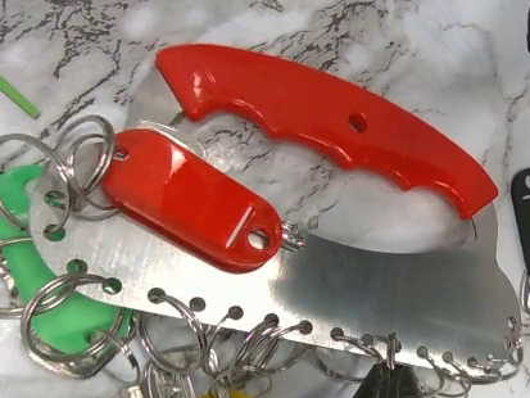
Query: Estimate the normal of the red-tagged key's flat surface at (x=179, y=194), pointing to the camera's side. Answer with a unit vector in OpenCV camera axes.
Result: [0.24, -0.27, -0.93]
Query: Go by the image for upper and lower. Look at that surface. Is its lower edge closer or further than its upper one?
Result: closer
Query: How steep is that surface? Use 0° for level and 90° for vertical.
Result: 4°
